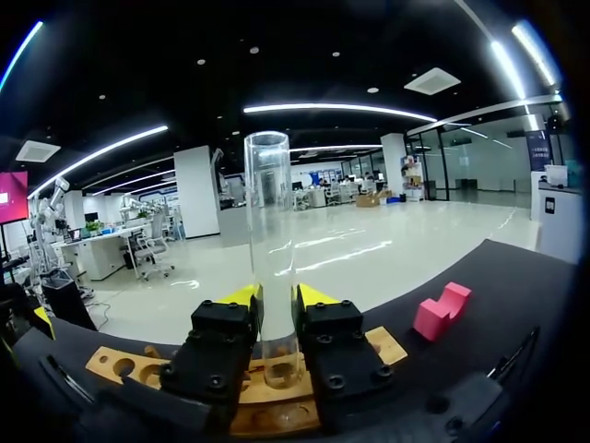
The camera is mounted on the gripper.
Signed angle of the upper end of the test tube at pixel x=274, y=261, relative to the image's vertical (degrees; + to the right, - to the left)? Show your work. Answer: Ends: upper x=268, y=131; lower x=283, y=388
Result: -3
